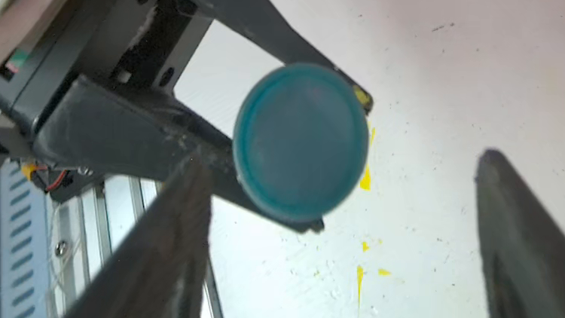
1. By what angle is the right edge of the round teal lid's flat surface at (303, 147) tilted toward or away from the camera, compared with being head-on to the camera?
toward the camera by 6 degrees
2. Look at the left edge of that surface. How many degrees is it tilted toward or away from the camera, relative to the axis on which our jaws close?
away from the camera by 2 degrees
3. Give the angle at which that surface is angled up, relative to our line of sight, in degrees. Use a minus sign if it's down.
1
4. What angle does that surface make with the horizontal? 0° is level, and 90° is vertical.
16 degrees
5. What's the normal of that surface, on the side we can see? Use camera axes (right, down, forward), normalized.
x=-0.15, y=0.00, z=-0.99
